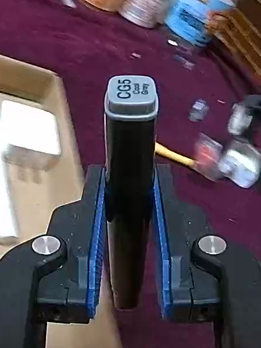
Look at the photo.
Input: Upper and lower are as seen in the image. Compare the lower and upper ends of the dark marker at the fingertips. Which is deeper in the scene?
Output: Lower
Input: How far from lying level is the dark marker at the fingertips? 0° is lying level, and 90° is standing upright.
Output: 60 deg
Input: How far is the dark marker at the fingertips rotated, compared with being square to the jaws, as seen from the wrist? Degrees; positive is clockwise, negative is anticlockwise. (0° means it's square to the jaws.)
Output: 0
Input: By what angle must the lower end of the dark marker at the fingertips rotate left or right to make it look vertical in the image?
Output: Turn it right by 2 deg
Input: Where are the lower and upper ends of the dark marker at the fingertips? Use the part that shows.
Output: <126, 310> and <134, 75>
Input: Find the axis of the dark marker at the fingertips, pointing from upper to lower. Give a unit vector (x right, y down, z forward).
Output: x=-0.02, y=0.77, z=0.63
